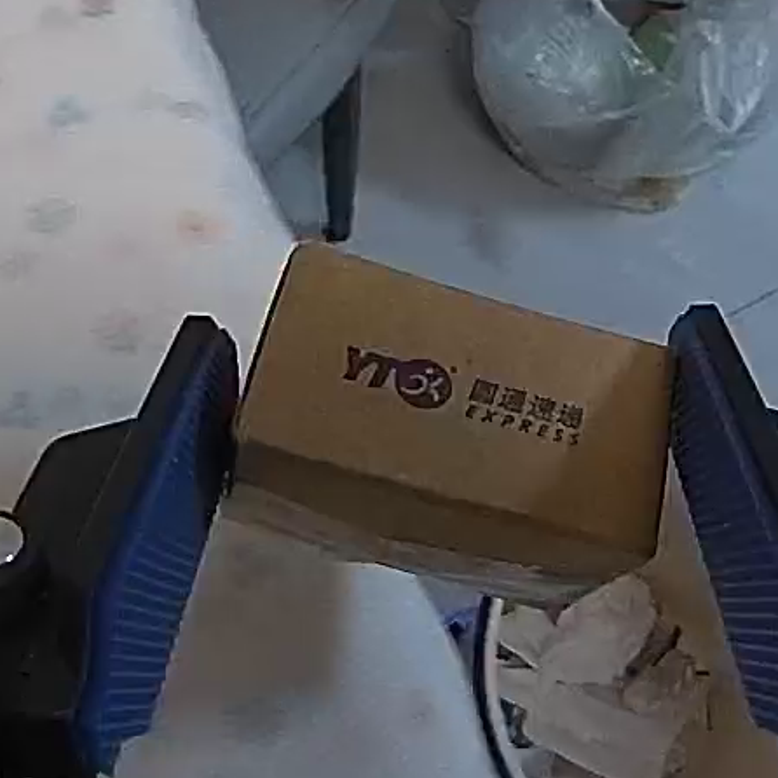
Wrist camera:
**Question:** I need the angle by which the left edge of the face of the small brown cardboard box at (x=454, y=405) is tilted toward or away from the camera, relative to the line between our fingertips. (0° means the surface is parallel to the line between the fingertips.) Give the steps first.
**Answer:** Normal (right, down, forward): (0.13, -0.20, -0.97)
Line between the fingertips: (1.00, 0.01, -0.04)
Result: 9 degrees toward.

